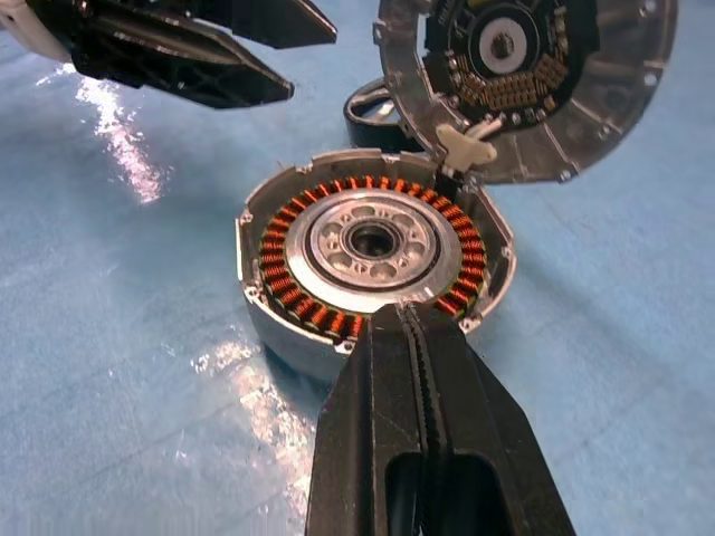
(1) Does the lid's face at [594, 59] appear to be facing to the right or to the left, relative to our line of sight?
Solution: to the left
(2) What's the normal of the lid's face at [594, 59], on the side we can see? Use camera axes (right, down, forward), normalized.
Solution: x=-0.68, y=0.40, z=-0.62
